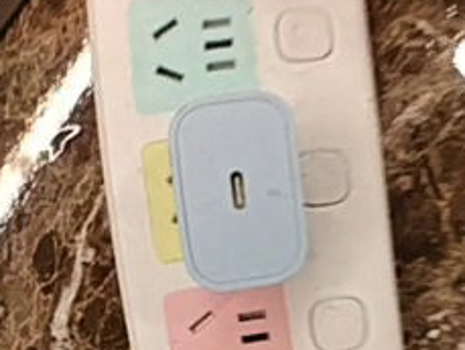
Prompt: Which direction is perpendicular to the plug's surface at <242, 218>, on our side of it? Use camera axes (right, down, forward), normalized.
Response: (0.02, -0.04, -1.00)

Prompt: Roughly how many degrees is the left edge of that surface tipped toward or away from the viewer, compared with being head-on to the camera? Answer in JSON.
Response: {"direction": "toward", "degrees": 2}

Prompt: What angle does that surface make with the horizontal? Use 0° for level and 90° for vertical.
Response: 2 deg

